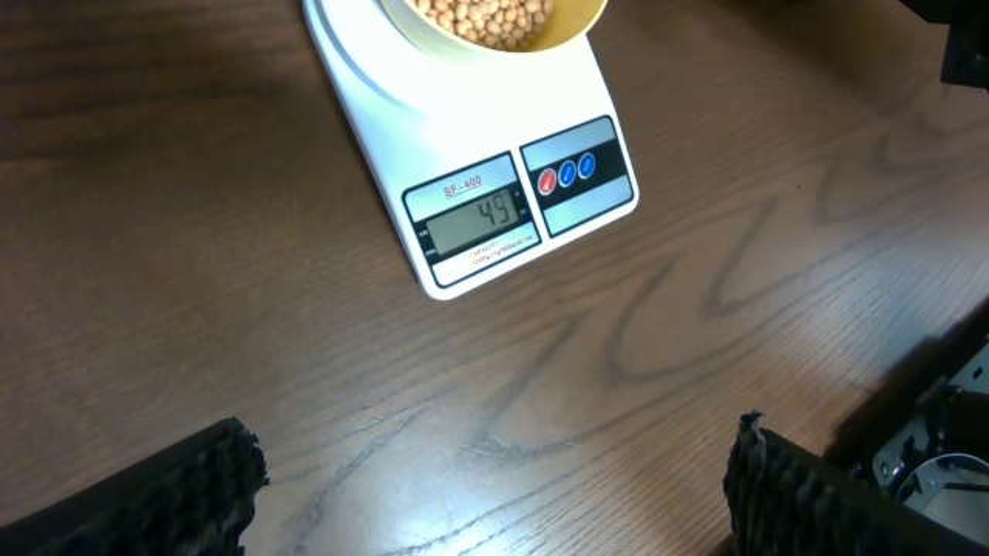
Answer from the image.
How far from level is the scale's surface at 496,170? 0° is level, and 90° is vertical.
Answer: 6 degrees
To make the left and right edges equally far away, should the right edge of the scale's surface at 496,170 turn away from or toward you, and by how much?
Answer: turn it 25 degrees toward me
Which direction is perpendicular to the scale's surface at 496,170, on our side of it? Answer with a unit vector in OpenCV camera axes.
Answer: (0.41, 0.04, -0.91)
